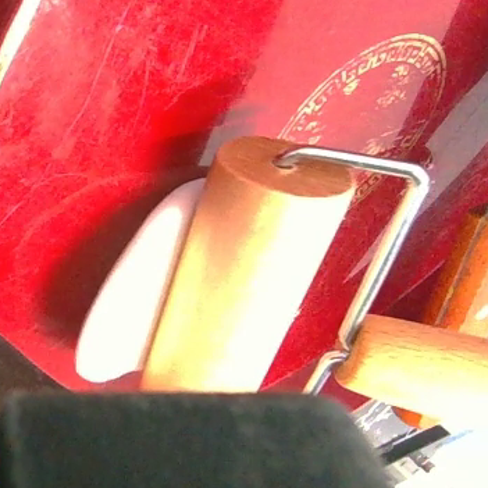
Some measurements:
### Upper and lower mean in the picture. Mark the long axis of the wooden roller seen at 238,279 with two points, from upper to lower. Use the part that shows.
294,144 and 183,408

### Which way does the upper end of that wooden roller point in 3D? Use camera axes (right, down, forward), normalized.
x=0.32, y=-0.85, z=-0.42

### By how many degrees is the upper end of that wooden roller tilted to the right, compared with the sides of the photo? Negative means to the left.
23

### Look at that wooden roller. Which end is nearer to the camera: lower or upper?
upper

